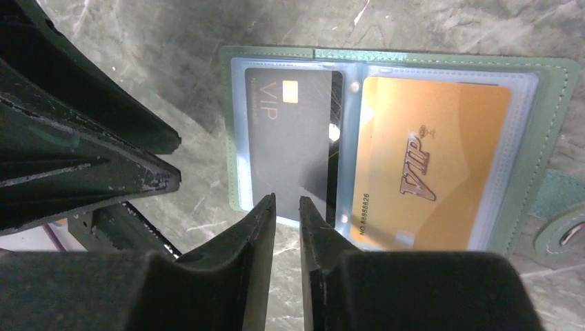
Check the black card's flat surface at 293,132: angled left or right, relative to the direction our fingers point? Left.
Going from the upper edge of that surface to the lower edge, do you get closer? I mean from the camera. No.
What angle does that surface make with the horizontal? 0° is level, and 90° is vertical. 3°.
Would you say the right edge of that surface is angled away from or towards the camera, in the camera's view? Towards the camera.
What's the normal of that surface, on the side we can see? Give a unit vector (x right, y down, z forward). [-0.52, 0.31, -0.80]
